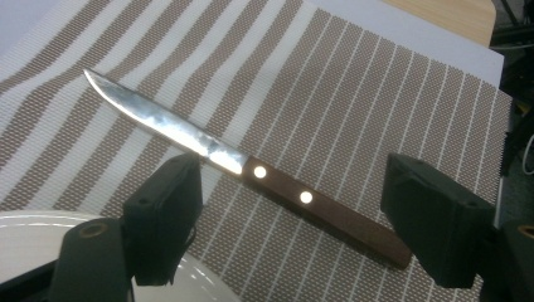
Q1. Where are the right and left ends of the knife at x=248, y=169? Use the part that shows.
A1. x=410, y=260 and x=81, y=75

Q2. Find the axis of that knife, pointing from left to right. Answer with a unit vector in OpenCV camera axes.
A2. (0.87, 0.48, -0.12)

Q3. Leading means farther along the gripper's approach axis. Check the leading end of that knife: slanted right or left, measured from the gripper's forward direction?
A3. left

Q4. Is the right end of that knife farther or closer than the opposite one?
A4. closer

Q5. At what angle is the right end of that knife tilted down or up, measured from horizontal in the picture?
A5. 29° down

